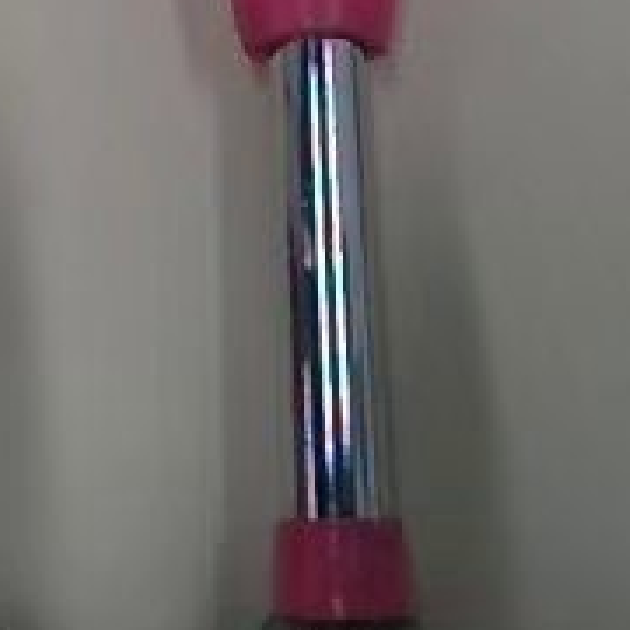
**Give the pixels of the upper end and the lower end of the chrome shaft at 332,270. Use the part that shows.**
319,39 and 345,518

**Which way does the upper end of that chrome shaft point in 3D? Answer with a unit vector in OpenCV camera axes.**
x=-0.04, y=-1.00, z=0.07

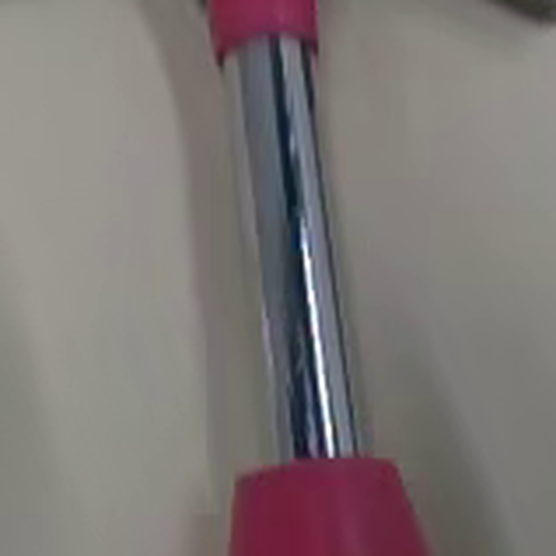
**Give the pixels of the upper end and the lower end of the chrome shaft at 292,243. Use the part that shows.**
263,37 and 323,458

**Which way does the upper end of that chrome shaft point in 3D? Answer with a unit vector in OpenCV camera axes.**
x=-0.13, y=-0.94, z=0.30

